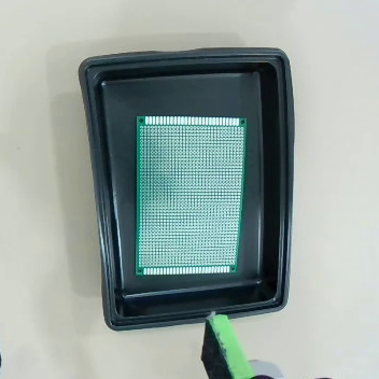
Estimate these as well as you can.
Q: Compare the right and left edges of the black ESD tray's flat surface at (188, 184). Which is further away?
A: right
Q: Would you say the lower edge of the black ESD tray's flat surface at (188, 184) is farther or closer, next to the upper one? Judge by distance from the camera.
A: farther
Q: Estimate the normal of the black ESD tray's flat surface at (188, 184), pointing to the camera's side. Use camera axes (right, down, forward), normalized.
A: (0.18, 0.23, -0.96)
